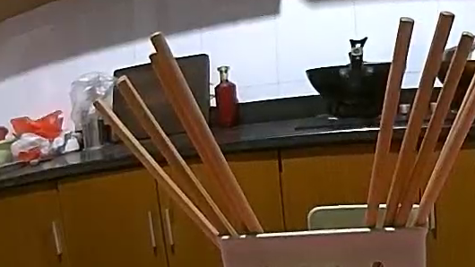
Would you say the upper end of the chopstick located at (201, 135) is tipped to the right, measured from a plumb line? No
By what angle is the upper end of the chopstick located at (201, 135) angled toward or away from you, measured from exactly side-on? 14 deg toward me
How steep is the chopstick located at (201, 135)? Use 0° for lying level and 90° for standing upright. 65 deg
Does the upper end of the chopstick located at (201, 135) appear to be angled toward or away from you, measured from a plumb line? Toward me
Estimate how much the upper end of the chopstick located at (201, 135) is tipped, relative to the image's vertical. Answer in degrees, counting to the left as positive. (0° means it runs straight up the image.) 28
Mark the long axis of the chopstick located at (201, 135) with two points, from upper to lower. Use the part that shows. (150, 35) and (256, 235)
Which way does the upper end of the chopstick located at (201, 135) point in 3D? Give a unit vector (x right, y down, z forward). (-0.45, -0.85, -0.26)
